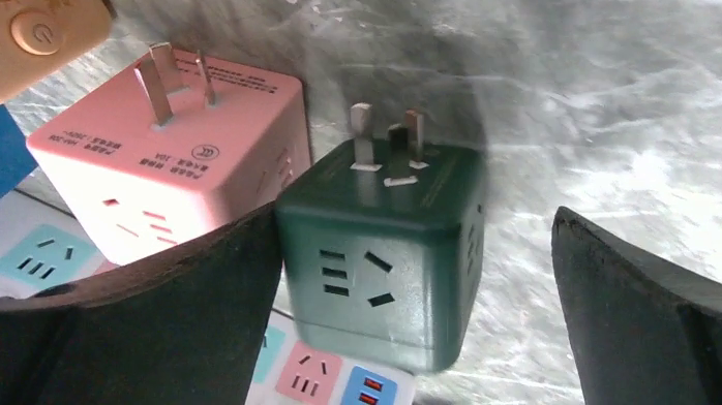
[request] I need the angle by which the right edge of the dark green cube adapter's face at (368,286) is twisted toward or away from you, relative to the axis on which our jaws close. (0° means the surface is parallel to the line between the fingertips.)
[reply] Toward me by 13°
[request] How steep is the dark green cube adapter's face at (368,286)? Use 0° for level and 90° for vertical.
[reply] 18°
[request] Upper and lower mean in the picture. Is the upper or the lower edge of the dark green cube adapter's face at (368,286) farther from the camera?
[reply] The lower edge
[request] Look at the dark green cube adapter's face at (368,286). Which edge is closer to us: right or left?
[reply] The right edge
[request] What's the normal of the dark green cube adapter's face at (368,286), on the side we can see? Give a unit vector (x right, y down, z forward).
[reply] (-0.38, 0.48, -0.79)
